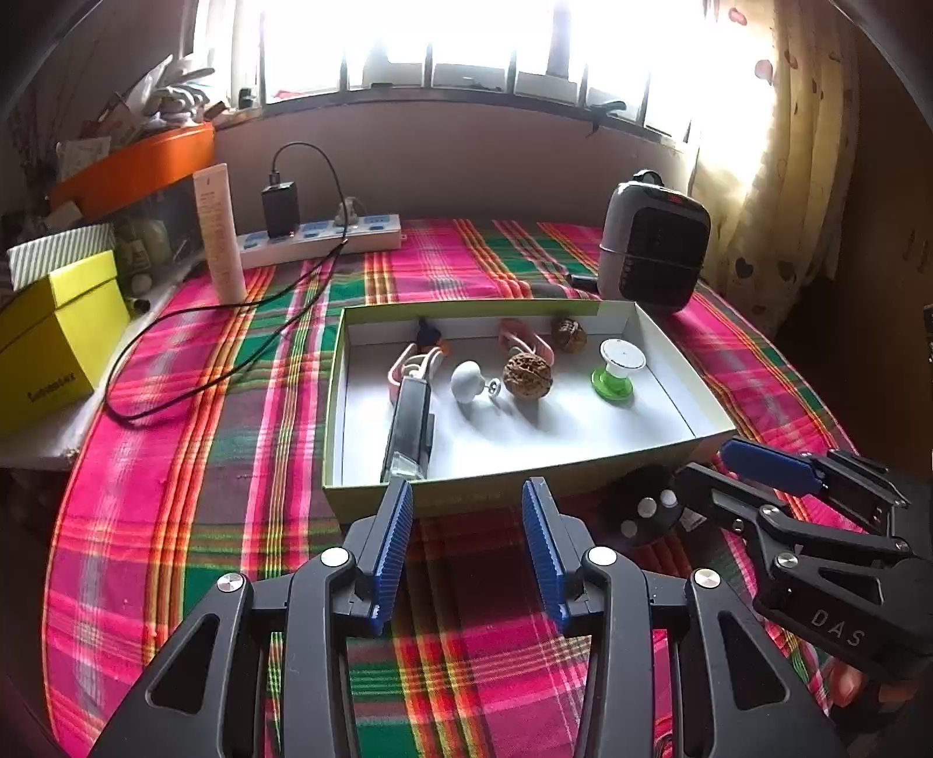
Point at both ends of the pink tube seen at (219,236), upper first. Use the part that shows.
(209,167) and (234,305)
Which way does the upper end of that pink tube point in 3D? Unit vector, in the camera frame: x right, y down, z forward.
[0.04, -0.79, -0.61]
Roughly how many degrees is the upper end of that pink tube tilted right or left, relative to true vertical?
Right by 2 deg.
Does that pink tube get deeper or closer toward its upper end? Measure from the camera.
Closer.
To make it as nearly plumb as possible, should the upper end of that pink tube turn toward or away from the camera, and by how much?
Turn it toward the camera by 5 deg.
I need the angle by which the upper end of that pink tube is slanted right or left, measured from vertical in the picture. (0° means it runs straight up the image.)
Left by 11 deg.
